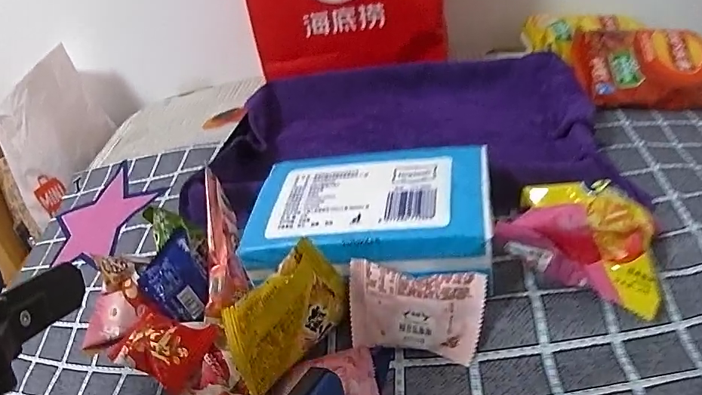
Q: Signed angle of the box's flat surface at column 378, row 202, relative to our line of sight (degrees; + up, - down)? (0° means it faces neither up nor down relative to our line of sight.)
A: 49
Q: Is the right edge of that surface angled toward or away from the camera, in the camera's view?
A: Toward the camera.
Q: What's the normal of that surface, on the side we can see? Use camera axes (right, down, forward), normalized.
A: (-0.23, -0.74, -0.63)
